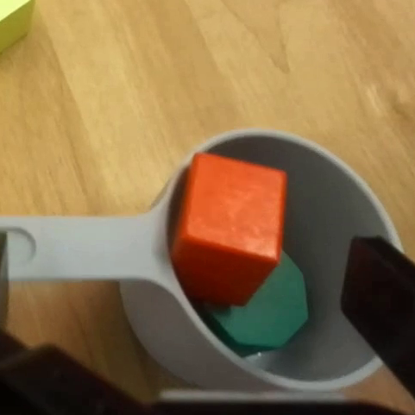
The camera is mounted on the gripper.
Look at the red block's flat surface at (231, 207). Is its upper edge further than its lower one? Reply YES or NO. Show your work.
Normal (right, down, forward): (0.27, -0.51, -0.82)
Result: YES
